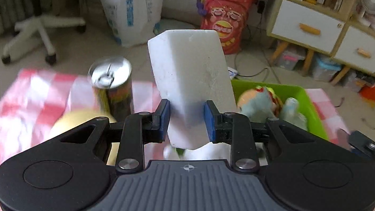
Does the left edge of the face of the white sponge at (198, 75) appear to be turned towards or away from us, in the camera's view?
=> Towards.
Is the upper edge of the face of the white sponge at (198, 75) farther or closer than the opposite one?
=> Farther.
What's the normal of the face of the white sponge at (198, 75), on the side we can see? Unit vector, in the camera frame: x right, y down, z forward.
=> (0.54, -0.12, -0.83)
